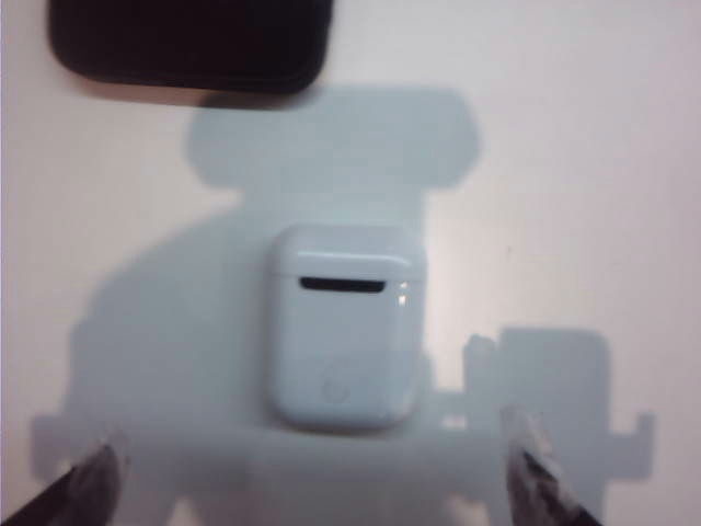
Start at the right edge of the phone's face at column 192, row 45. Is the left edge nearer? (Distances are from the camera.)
nope
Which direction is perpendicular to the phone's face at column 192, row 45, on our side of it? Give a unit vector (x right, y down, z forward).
[-0.10, 0.06, -0.99]
